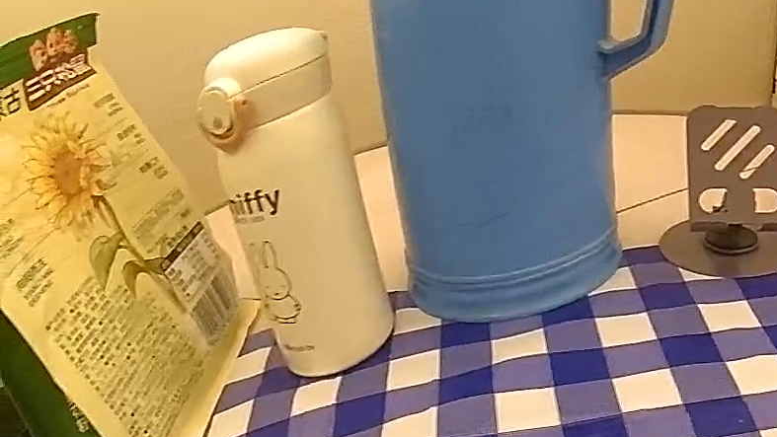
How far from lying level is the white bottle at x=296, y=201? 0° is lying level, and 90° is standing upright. 89°
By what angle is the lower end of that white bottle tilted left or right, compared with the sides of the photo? right by 15°
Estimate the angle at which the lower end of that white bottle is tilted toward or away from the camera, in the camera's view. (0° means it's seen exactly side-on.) away by 19°
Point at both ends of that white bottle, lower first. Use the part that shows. x=350, y=367 and x=259, y=34
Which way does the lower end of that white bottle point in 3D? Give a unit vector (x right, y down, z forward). x=0.26, y=0.89, z=0.37
